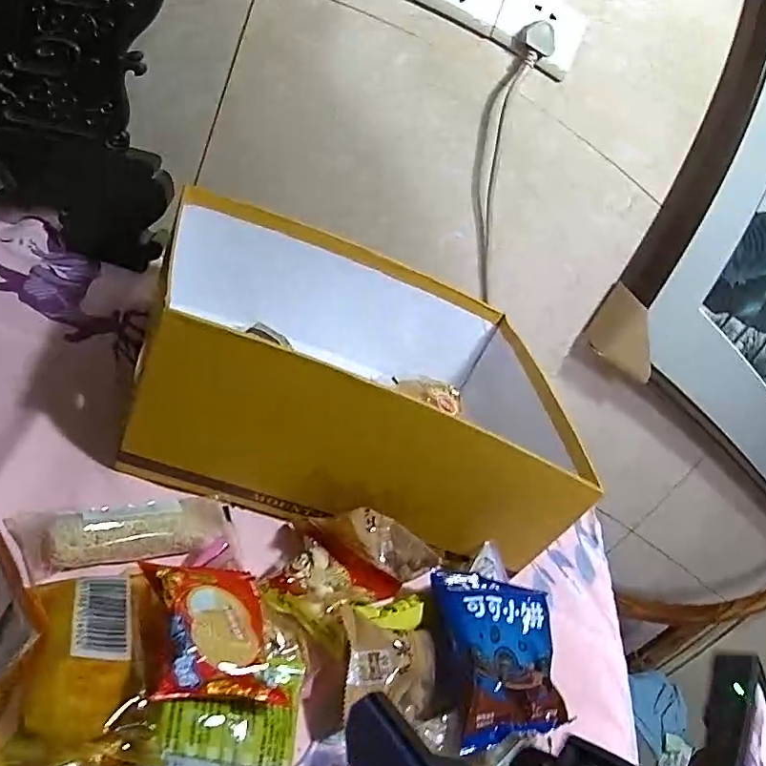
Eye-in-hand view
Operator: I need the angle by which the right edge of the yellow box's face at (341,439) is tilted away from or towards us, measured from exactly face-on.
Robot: 7 degrees away from us
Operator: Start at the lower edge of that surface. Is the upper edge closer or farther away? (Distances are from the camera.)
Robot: Closer
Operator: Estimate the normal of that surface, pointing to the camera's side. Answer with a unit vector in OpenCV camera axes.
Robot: (0.16, 0.60, -0.79)
